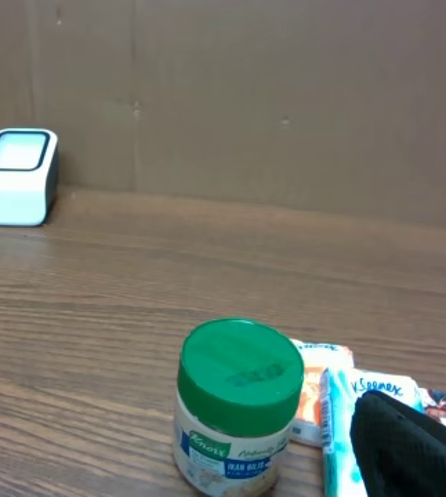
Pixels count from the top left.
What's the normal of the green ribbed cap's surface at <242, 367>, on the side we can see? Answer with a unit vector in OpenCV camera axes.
x=0.10, y=-0.83, z=-0.56

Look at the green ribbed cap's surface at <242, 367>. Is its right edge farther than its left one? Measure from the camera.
Yes.

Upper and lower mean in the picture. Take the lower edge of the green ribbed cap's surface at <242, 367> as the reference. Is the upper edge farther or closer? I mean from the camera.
Farther.

